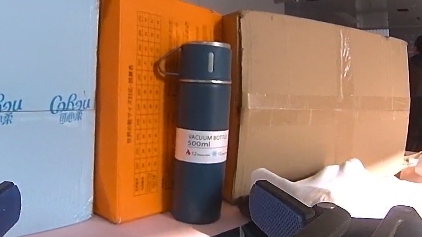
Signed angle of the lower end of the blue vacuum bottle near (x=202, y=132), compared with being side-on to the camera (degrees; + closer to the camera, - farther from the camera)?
-7
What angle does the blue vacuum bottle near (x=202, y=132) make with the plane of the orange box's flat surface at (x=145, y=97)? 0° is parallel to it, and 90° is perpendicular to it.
2 deg
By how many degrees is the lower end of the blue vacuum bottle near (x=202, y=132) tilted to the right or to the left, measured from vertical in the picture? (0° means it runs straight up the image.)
left by 4 deg
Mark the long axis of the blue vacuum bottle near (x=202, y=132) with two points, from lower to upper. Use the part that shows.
(x=195, y=223) and (x=206, y=41)
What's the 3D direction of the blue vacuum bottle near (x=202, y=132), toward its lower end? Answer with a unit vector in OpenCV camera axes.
x=-0.06, y=1.00, z=0.08
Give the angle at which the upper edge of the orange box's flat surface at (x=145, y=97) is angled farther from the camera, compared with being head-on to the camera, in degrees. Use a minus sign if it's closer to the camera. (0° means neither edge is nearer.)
-1
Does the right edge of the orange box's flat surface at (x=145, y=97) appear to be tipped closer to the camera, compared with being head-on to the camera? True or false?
false
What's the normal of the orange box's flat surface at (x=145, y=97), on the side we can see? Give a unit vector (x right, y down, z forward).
x=0.78, y=0.06, z=-0.62
